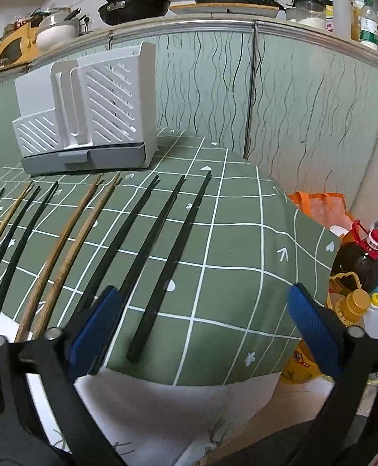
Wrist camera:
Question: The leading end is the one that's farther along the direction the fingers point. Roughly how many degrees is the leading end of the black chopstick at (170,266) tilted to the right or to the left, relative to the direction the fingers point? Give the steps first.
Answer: Ends: upper (211,171); lower (131,362)
Axis, lower to upper (right, down, forward): x=0.27, y=-0.67, z=0.70
Fingers: x=0.06, y=-0.27, z=0.96
Result: 15° to the right

